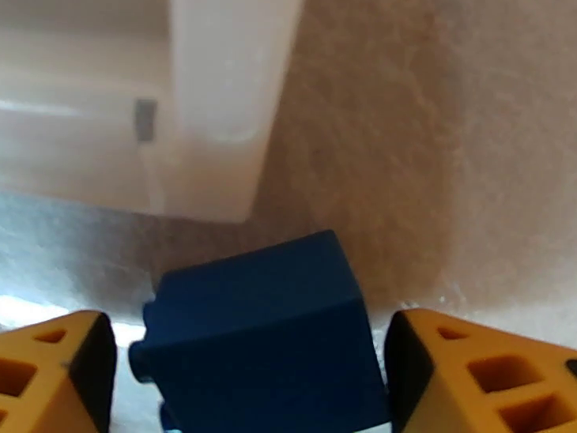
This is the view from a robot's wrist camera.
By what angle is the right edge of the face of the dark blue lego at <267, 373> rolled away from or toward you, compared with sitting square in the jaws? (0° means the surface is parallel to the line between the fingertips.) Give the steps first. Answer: Normal (right, down, forward): (0.08, 0.27, -0.96)
Line between the fingertips: (1.00, -0.02, 0.09)
Result: toward by 1°
